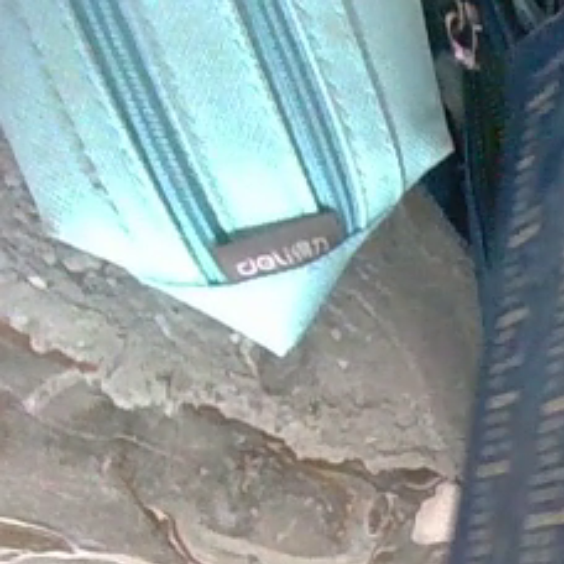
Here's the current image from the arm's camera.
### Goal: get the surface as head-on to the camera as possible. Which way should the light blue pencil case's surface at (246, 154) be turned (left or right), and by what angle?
Turn it left by 10 degrees.

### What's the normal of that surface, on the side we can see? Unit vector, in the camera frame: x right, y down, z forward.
[0.20, 0.12, -0.97]

